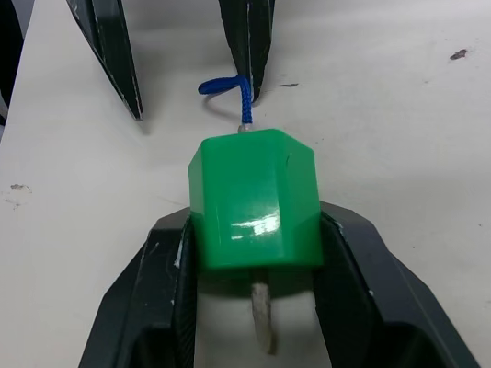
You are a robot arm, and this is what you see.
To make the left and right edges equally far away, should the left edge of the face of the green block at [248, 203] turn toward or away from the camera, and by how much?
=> turn it 7 deg toward the camera
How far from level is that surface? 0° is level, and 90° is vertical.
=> 9 deg
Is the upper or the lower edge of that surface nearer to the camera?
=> the lower edge
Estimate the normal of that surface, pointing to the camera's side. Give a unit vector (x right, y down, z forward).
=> (-0.12, -0.37, -0.92)
